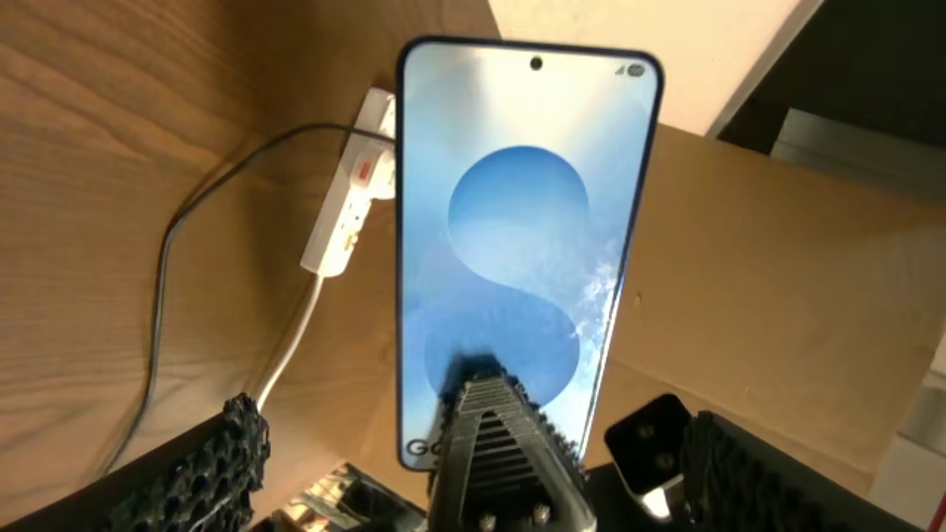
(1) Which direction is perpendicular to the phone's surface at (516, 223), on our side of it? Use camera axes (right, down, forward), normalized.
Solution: x=0.07, y=0.44, z=-0.90
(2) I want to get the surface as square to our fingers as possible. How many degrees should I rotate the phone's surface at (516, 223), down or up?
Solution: 0°
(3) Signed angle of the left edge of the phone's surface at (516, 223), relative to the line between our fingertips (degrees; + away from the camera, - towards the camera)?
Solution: -5
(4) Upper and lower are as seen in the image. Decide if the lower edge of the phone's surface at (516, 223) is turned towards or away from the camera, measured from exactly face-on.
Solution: away
